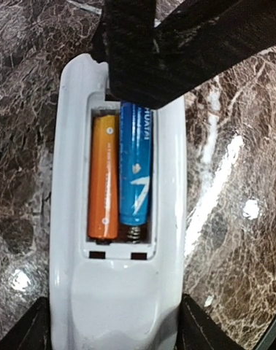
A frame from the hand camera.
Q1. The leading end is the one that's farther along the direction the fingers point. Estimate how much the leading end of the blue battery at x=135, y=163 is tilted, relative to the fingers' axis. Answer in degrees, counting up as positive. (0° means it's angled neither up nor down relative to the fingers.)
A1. 65

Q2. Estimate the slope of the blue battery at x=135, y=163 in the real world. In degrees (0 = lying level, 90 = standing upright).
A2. 6 degrees

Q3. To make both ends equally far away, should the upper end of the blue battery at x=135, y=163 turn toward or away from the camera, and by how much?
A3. turn it 5 degrees toward the camera

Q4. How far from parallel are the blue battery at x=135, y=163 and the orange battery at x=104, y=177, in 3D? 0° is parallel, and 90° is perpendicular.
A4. 6 degrees

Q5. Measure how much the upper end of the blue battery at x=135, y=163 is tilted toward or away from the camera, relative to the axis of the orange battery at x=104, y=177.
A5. 6 degrees toward

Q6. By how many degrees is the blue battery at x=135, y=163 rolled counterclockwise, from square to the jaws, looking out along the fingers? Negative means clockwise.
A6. -2

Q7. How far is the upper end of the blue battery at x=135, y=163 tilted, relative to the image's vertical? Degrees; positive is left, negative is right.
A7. -1

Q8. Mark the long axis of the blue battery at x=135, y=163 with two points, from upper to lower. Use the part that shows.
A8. x=135, y=101 and x=134, y=225

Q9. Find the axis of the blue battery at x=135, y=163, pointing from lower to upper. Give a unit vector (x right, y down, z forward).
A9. (0.01, -1.00, 0.03)

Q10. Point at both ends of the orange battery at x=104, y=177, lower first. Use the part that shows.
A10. x=103, y=239 and x=105, y=115

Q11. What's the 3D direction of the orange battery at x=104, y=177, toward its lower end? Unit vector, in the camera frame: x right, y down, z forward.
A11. (0.00, 0.99, -0.13)

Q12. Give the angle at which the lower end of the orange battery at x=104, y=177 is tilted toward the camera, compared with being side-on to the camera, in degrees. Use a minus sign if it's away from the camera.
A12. 7

